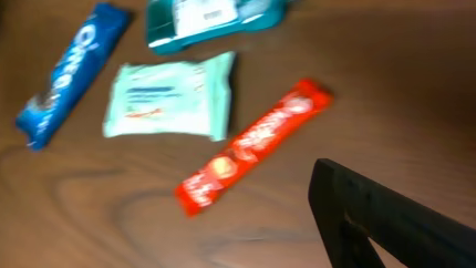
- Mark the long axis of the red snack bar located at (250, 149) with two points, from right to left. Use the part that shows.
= (321, 87) and (181, 207)
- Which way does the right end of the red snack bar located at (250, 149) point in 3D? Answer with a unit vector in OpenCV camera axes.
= (0.74, -0.67, -0.07)
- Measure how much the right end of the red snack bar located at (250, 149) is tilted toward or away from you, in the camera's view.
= 4 deg toward me
